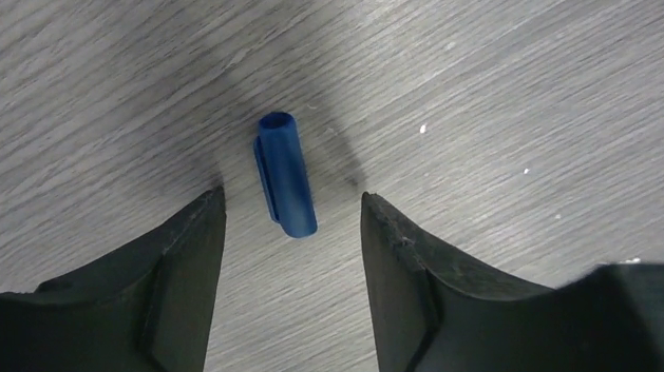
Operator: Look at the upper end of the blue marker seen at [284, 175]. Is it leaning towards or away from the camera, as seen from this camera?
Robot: Towards the camera.
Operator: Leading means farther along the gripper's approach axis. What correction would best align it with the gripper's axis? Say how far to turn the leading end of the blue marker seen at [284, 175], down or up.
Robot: Turn it down by 69 degrees.
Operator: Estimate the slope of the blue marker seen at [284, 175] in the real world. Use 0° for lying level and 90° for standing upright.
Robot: 4 degrees.
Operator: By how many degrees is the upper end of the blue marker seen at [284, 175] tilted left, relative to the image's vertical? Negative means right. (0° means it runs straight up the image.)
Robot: 11
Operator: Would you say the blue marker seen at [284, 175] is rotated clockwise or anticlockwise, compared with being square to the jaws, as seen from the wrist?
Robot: Anticlockwise.
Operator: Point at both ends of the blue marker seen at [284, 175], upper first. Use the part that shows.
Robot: [272, 113] and [297, 238]
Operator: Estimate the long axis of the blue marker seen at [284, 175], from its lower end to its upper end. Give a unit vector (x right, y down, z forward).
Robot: x=-0.11, y=-0.82, z=-0.57
